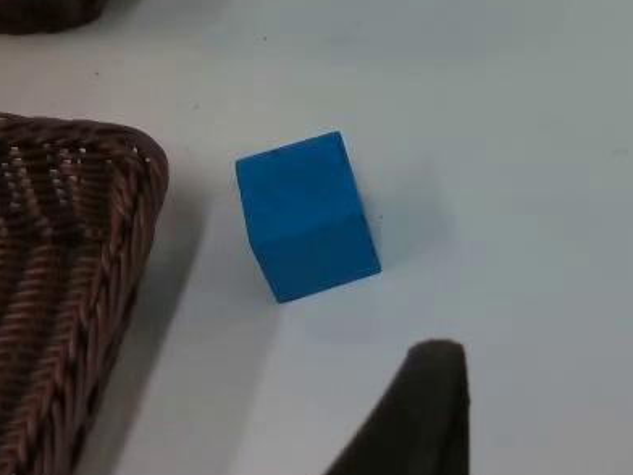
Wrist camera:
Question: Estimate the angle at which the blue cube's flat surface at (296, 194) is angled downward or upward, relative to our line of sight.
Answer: 38 deg up

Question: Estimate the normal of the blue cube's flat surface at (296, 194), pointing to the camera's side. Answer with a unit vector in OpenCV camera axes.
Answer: (-0.21, -0.57, -0.79)

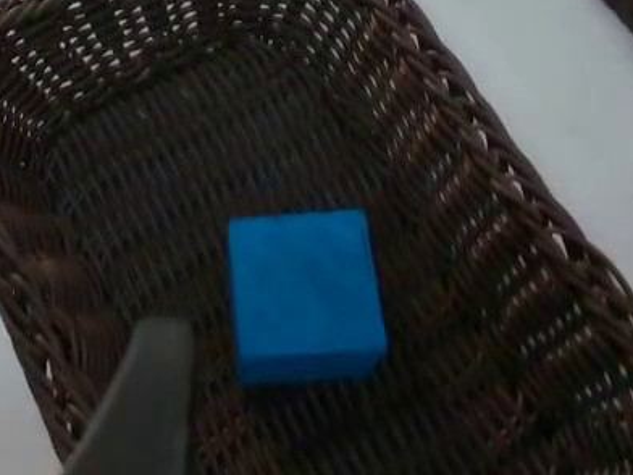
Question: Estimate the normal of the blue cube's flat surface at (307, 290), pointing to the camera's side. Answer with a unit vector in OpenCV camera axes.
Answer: (0.11, -0.32, -0.94)

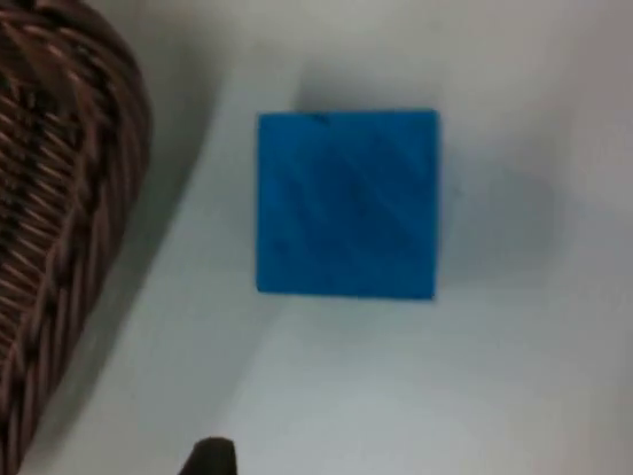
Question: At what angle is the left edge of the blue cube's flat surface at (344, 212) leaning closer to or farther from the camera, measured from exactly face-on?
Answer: 5 deg farther

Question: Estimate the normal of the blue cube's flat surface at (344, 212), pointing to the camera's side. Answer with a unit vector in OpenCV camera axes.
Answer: (-0.13, -0.03, -0.99)

